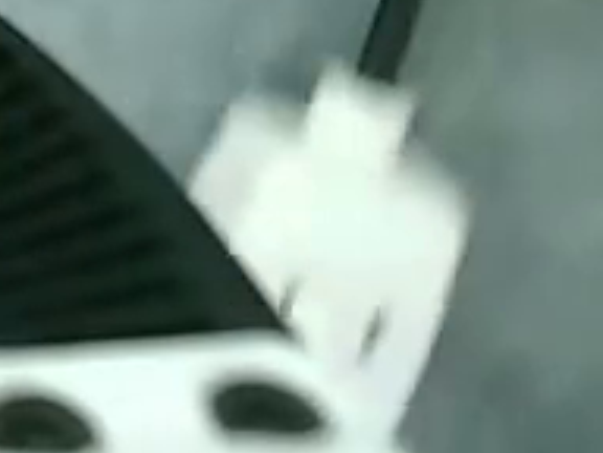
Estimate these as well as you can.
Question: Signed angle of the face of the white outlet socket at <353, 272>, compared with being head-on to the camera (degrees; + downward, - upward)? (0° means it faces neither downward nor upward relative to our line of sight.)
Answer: 28

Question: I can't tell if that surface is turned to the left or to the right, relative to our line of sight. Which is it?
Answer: right

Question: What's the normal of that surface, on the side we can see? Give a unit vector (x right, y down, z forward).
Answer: (0.36, 0.42, -0.84)

